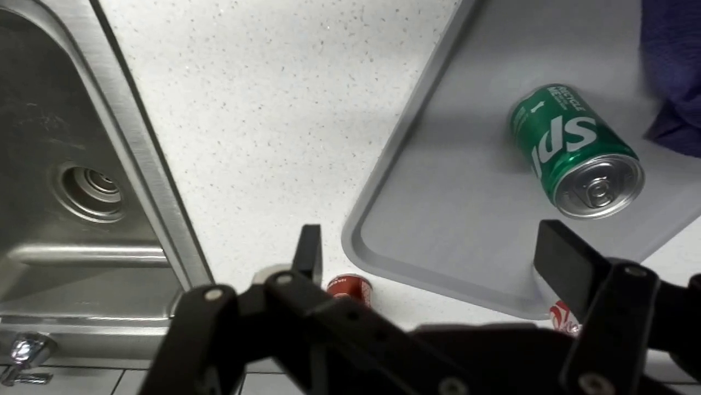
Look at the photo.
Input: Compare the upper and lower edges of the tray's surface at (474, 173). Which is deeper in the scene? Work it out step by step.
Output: Normal (right, down, forward): [-0.06, 0.62, -0.78]
Result: The lower edge
